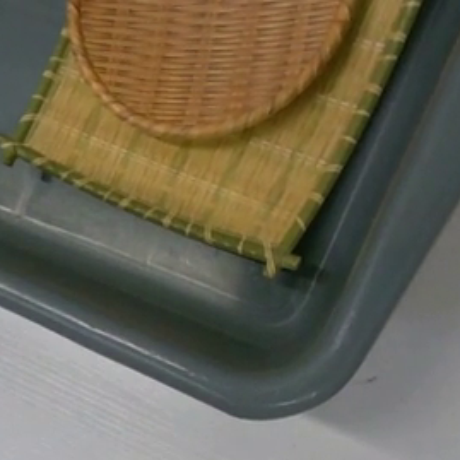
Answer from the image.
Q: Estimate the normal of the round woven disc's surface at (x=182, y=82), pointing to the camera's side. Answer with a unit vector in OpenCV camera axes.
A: x=-0.16, y=-0.26, z=-0.95
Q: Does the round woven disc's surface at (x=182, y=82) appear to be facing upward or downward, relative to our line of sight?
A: Upward
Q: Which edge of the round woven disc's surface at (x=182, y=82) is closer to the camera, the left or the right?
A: The right edge
